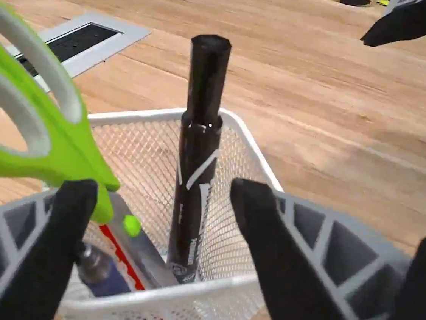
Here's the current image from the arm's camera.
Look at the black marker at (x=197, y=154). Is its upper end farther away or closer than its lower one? closer
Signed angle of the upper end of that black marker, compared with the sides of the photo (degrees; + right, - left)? 7
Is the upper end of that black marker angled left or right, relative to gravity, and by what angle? left by 1°
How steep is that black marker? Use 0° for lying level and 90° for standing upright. 87°
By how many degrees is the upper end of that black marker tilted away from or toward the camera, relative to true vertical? away by 3°
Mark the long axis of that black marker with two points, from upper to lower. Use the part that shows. (x=212, y=34) and (x=180, y=282)
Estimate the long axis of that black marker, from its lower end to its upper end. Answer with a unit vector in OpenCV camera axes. (0.13, -0.76, -0.64)
